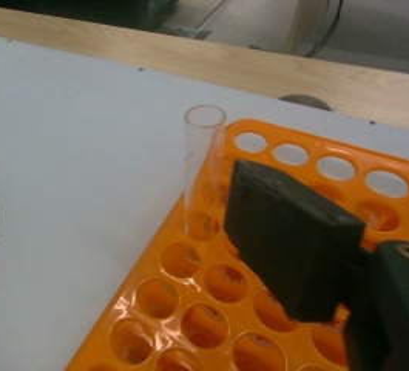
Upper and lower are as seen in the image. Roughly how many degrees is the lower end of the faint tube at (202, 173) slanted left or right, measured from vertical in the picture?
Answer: 4° left
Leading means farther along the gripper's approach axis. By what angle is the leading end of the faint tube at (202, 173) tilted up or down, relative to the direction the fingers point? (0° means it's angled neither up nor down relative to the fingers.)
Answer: 58° down
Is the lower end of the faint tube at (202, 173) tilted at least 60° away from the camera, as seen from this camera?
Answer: no
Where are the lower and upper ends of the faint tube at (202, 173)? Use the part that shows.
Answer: (197, 239) and (207, 105)
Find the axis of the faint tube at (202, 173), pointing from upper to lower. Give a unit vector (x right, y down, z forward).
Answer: (-0.05, 0.62, 0.78)
